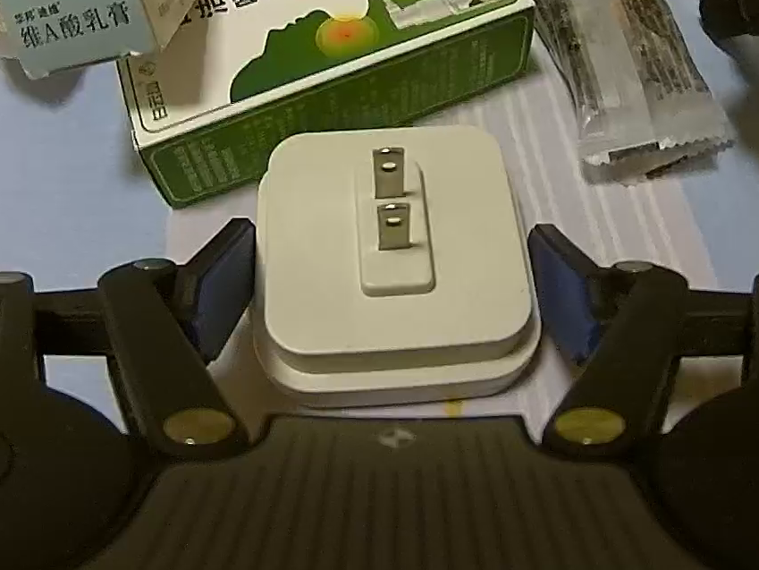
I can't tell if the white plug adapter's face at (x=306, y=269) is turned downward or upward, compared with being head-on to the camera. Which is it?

up

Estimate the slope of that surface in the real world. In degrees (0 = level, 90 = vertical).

4 degrees

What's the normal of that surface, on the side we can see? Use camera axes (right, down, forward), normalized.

x=-0.01, y=-0.42, z=-0.91

